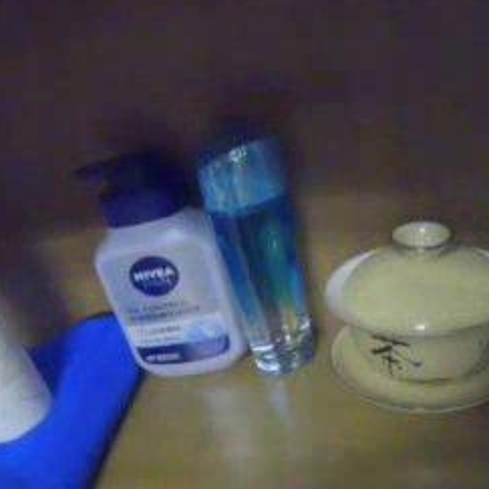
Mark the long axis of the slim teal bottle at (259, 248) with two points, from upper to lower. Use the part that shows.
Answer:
(233, 128) and (288, 372)
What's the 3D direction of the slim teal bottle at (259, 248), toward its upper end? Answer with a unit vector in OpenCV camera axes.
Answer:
(-0.20, -0.88, -0.43)
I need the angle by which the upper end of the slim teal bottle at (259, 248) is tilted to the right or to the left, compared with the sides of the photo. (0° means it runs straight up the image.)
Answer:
13 degrees left
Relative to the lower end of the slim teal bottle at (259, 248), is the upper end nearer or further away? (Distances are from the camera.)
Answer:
Nearer
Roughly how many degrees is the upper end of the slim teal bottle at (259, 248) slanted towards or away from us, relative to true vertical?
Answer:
1 degree towards
